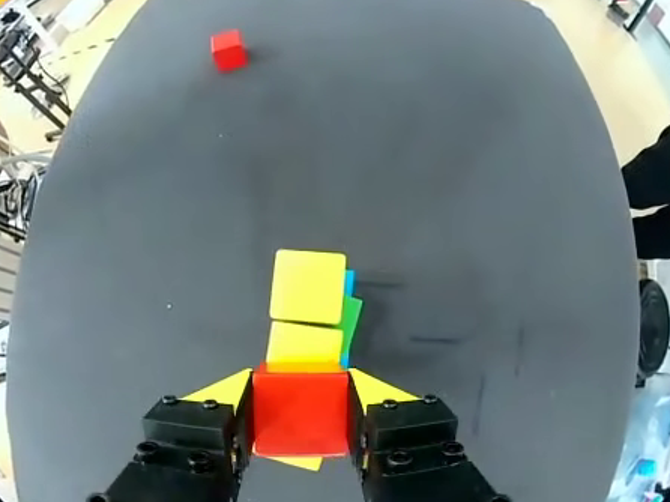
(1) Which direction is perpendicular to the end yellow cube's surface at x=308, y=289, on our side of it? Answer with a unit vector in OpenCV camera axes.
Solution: x=-0.03, y=-0.25, z=-0.97
